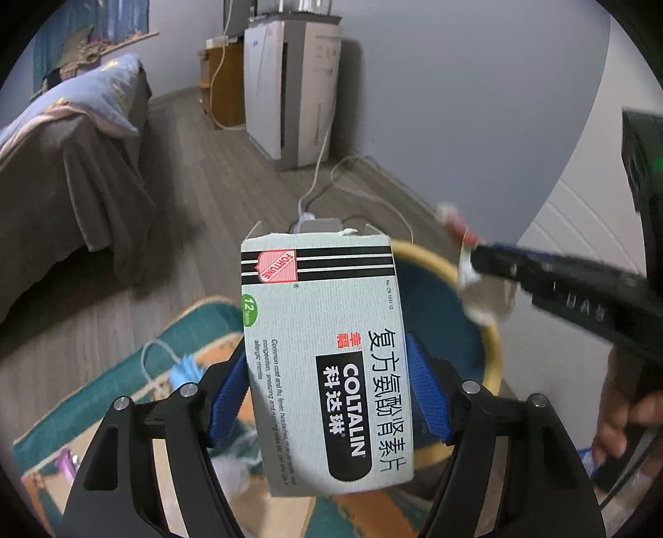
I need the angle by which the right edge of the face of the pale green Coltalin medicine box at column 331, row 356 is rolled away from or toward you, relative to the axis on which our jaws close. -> 6° away from me.
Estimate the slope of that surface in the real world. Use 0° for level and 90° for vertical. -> 23°.
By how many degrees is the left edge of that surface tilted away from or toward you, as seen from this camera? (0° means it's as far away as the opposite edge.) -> 7° toward me.
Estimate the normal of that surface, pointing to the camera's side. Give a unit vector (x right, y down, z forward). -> [0.12, -0.28, -0.95]
